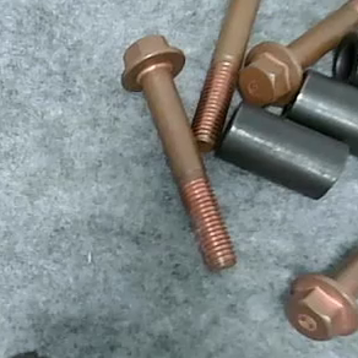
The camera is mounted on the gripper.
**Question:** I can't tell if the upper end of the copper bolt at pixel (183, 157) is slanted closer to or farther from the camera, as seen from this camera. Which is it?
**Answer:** farther

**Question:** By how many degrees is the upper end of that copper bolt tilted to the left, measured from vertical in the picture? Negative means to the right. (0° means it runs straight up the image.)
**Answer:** 20

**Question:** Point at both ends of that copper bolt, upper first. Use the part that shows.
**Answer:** (140, 39) and (224, 268)

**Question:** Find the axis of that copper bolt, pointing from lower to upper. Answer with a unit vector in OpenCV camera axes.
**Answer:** [-0.33, -0.89, 0.32]

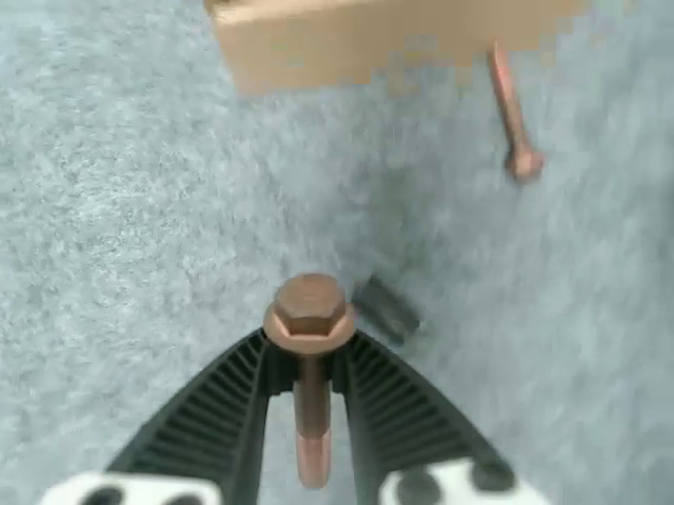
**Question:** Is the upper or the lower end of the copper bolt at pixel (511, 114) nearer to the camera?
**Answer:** lower

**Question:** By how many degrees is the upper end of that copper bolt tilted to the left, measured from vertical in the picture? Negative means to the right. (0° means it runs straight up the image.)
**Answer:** 14

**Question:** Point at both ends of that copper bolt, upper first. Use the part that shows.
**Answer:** (494, 44) and (527, 180)

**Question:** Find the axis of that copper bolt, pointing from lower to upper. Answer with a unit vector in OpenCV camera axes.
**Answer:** [-0.14, -0.96, 0.23]

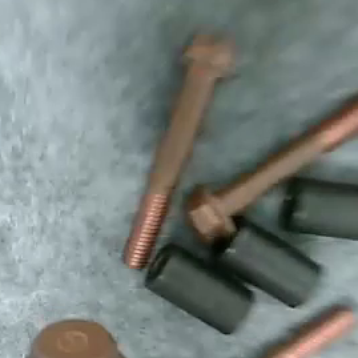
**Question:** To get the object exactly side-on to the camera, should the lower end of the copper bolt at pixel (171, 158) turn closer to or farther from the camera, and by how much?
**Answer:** turn it closer to the camera by 7°

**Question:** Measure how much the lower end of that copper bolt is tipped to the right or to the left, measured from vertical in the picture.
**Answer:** left by 20°

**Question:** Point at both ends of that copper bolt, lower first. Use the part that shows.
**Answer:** (131, 267) and (215, 38)

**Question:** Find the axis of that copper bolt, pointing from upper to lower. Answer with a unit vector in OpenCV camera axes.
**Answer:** [-0.34, 0.93, 0.15]

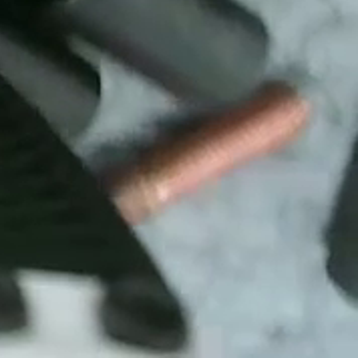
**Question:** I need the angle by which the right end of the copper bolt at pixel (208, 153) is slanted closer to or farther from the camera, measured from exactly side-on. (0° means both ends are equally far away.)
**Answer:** farther by 10°

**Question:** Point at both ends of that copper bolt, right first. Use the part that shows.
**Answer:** (305, 100) and (115, 204)

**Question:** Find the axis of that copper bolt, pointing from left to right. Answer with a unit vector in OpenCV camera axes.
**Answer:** [0.84, -0.53, 0.13]

